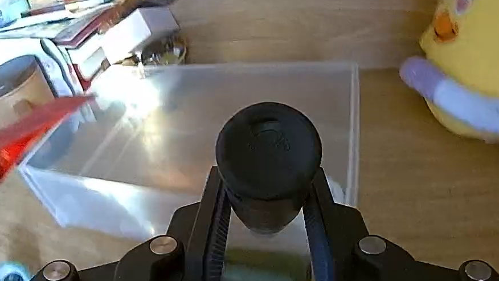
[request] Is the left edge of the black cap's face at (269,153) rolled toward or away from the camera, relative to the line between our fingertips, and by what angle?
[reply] Away by 5 deg.
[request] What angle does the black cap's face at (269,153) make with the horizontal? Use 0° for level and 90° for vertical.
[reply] 32 deg.
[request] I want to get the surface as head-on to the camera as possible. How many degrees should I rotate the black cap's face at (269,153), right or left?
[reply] Turn it right by 4 deg.
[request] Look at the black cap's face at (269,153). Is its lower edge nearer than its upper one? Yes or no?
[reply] Yes.
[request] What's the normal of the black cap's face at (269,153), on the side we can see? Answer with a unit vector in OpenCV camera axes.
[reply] [-0.12, -0.30, -0.95]
